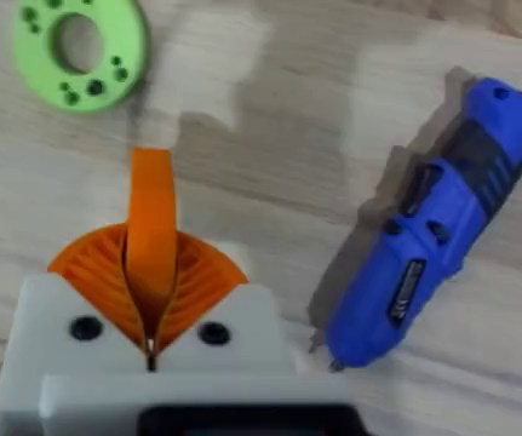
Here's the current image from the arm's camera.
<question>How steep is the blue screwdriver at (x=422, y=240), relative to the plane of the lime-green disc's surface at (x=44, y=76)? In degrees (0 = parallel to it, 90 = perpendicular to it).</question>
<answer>6 degrees</answer>
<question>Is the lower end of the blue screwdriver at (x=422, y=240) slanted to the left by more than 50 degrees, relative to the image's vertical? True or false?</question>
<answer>false</answer>
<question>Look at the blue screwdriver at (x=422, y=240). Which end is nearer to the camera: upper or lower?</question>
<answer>upper</answer>
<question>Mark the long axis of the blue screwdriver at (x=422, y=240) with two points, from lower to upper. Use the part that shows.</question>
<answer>(x=339, y=374) and (x=518, y=85)</answer>
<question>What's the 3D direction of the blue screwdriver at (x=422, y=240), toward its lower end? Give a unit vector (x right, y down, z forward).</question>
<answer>x=-0.40, y=0.88, z=0.25</answer>
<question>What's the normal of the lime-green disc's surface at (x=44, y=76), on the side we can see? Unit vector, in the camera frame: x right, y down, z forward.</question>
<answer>x=0.06, y=0.40, z=-0.91</answer>
